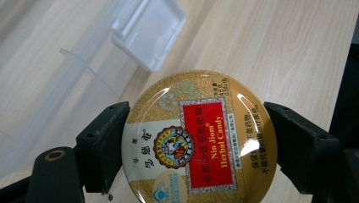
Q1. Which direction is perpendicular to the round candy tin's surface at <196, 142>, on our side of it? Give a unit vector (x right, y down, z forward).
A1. x=-0.01, y=-0.15, z=-0.99

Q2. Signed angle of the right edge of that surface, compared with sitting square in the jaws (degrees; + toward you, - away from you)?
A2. 0

